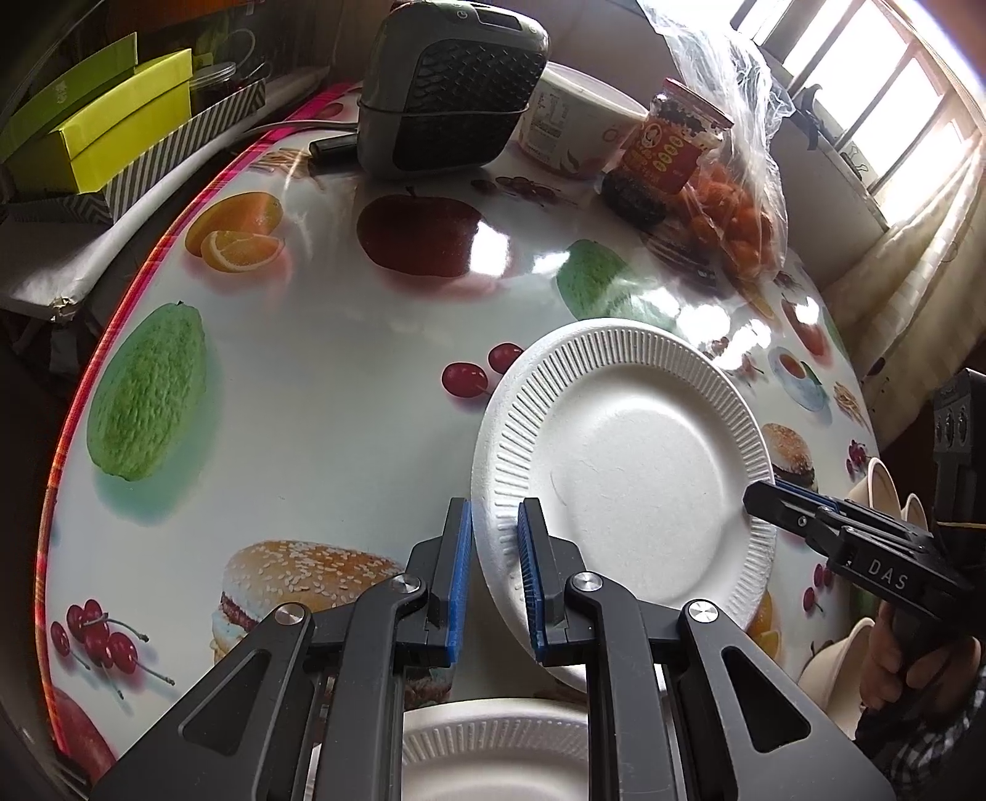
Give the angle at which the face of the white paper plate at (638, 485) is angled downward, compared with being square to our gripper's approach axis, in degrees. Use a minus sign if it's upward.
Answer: -35
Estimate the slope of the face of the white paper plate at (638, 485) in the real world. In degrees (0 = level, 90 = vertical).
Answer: 5°
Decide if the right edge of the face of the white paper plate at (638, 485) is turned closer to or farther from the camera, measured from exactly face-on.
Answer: Farther
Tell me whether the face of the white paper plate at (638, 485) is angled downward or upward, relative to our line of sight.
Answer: Up
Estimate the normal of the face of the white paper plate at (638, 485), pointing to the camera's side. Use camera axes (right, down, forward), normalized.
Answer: [0.28, -0.35, -0.89]
